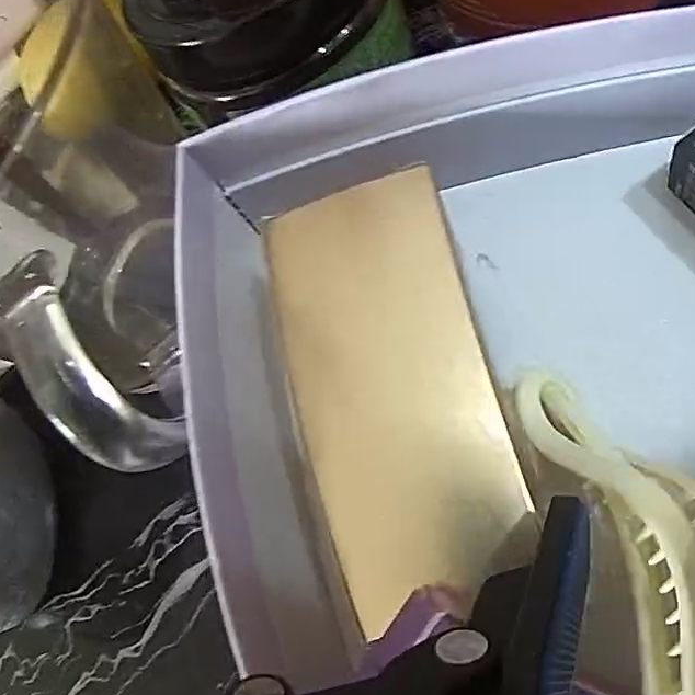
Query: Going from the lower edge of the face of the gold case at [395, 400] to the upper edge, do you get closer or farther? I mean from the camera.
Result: farther
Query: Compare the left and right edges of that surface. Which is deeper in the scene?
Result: the left edge
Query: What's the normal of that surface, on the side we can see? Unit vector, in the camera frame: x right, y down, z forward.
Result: [-0.34, -0.25, -0.91]
